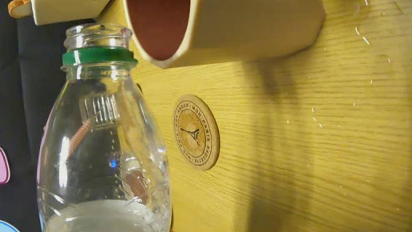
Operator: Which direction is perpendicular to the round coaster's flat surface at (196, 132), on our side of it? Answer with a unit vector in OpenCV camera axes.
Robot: (-0.83, 0.16, -0.54)
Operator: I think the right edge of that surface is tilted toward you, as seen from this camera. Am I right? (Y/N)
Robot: Y
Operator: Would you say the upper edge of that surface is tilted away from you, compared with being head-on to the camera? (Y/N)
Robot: N
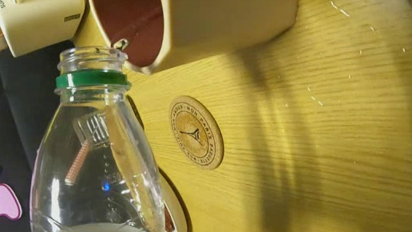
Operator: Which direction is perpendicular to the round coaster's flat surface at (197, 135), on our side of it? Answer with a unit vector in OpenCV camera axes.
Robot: (-0.79, 0.30, -0.53)
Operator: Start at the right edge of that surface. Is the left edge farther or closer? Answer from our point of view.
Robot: Farther.
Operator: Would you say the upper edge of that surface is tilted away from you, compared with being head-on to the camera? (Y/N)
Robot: N
